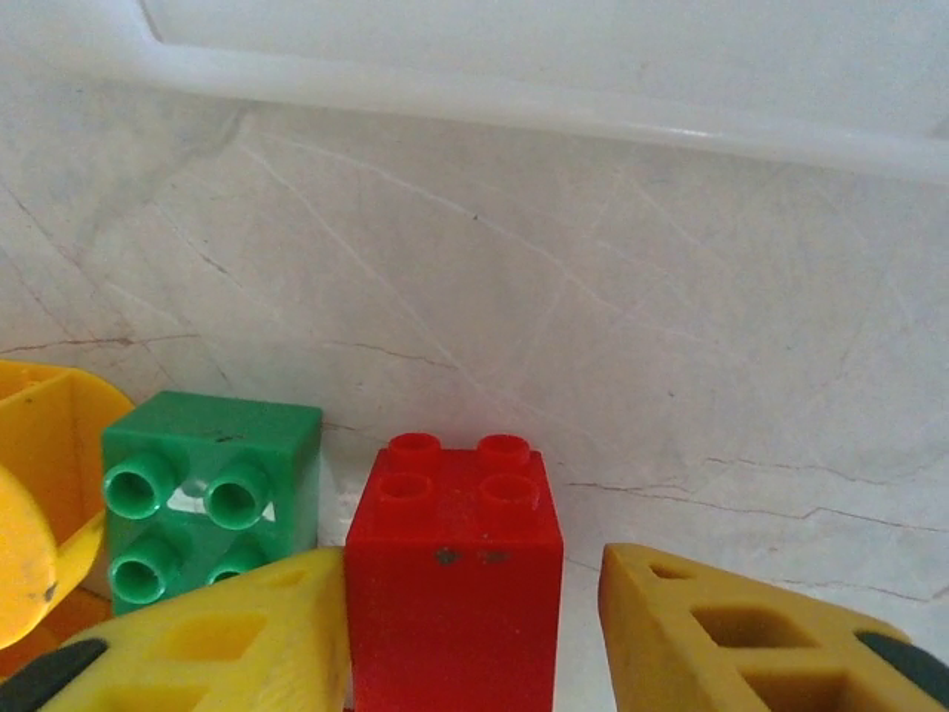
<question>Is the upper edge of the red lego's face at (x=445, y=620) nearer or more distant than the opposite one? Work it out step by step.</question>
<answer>Normal (right, down, forward): x=-0.01, y=0.24, z=-0.97
Result: nearer</answer>
